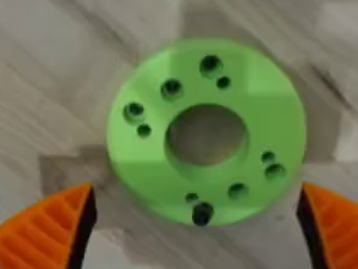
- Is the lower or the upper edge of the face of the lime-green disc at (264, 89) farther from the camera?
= The lower edge.
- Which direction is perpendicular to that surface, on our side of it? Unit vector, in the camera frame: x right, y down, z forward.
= x=-0.02, y=0.35, z=-0.94
